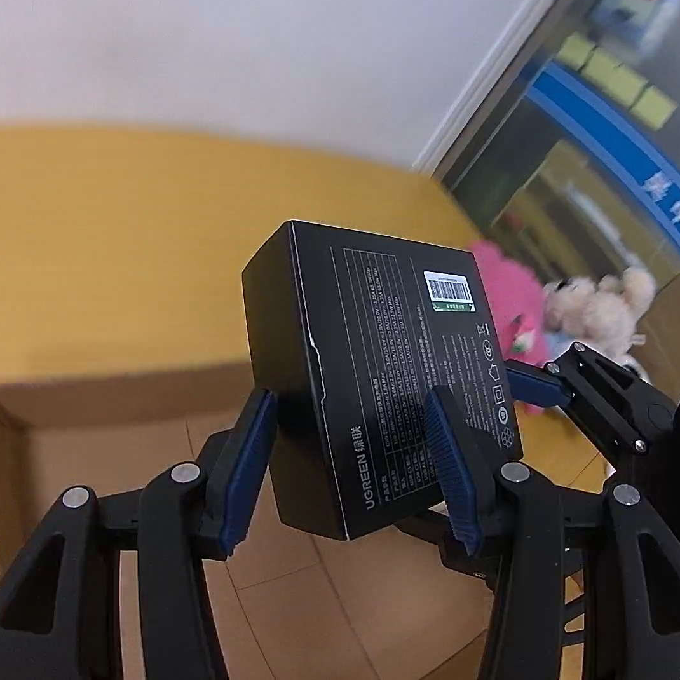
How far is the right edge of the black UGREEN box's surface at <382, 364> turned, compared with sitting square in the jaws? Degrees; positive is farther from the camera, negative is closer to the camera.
33
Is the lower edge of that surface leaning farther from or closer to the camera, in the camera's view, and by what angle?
15° closer
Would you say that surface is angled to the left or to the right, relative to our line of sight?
Right
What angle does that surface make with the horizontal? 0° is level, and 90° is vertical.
18°
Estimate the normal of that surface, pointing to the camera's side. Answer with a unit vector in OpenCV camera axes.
[0.54, -0.25, -0.80]
